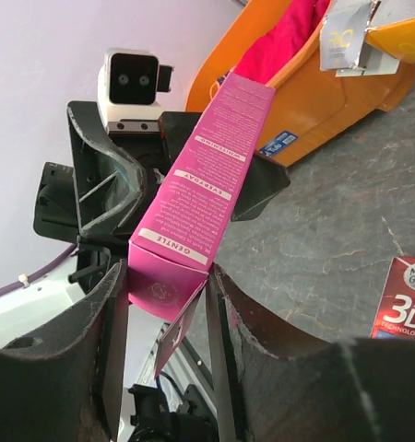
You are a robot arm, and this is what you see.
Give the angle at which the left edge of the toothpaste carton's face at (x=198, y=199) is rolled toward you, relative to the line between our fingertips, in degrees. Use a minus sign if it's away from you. 8
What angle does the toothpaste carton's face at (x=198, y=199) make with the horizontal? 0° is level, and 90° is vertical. 69°
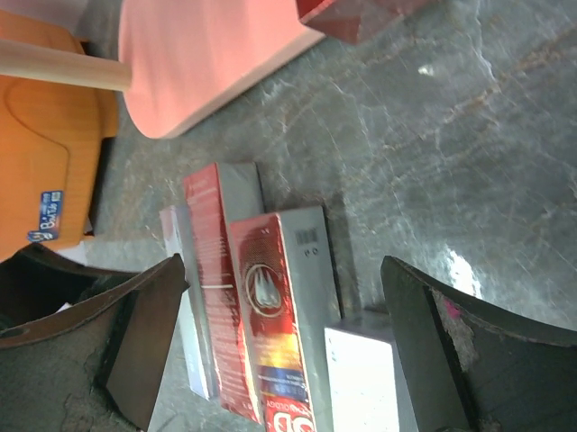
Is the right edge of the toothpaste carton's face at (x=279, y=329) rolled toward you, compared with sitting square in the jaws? yes
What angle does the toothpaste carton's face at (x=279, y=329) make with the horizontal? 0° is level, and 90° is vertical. 2°
